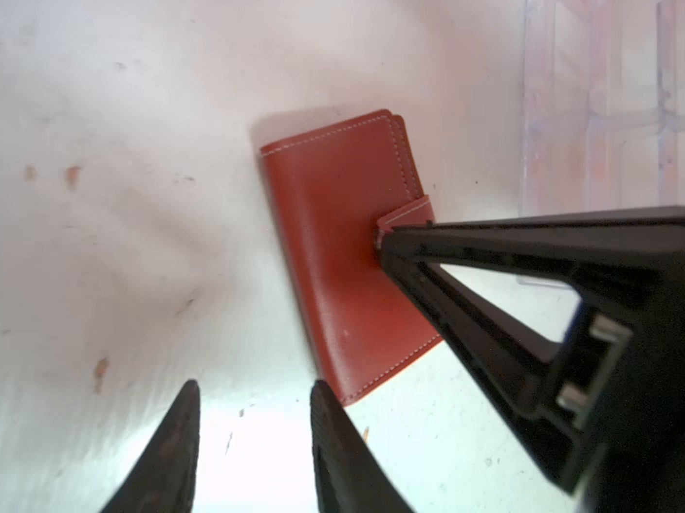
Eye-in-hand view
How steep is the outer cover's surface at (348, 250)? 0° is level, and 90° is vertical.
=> 4 degrees
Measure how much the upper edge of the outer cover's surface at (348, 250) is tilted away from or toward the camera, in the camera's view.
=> toward the camera by 3 degrees
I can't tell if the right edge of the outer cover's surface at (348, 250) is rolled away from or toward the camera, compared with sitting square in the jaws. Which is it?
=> away from the camera
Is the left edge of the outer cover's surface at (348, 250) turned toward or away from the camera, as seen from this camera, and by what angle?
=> toward the camera by 35 degrees
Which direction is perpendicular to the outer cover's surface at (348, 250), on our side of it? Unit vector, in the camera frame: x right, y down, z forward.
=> x=0.56, y=0.05, z=-0.83
